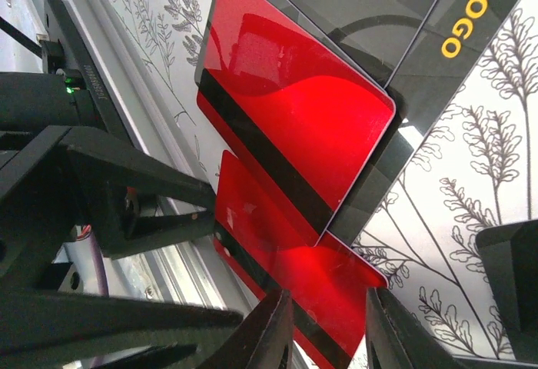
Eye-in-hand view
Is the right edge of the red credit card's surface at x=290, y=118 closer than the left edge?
yes
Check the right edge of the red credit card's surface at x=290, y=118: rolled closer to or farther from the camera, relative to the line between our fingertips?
closer
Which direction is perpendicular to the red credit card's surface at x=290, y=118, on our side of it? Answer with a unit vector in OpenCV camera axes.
[-0.79, 0.18, -0.59]
